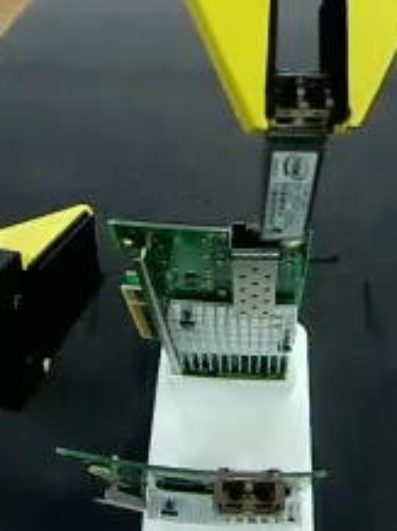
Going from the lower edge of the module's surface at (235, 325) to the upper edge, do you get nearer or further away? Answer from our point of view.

Nearer

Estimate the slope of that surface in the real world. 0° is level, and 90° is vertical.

88°

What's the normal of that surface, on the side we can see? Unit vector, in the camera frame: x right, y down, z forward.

[-0.11, 0.84, -0.52]

